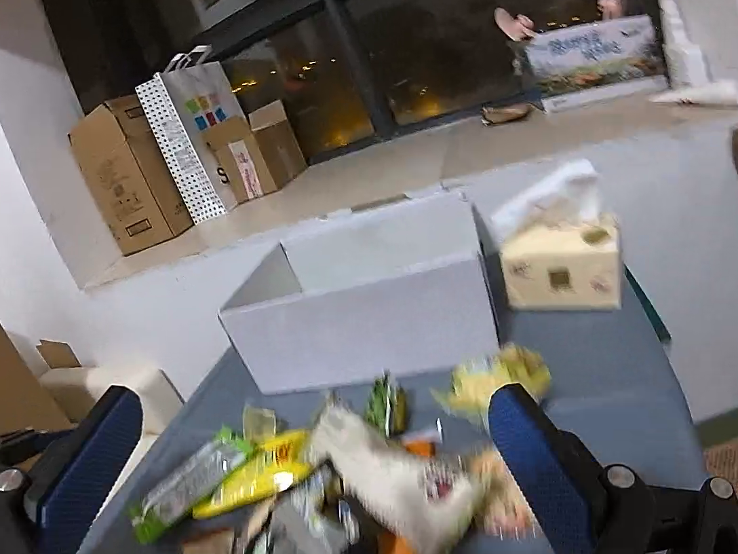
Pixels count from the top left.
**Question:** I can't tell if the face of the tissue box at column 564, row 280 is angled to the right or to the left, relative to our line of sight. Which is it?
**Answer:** left

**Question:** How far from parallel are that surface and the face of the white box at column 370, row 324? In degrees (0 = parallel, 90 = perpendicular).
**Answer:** 24 deg

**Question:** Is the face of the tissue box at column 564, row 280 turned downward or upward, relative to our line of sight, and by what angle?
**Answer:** down by 32 deg

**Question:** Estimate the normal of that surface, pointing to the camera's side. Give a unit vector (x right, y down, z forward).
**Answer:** [-0.51, 0.52, -0.68]

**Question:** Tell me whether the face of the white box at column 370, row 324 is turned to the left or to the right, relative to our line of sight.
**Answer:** left

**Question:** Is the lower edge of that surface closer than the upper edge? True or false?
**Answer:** false

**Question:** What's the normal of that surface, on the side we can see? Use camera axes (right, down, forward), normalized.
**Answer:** [-0.14, 0.49, -0.86]

